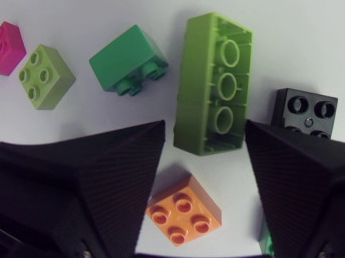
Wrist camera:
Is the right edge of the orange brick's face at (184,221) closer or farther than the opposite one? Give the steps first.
Normal (right, down, forward): [-0.22, 0.12, -0.97]
Result: Closer
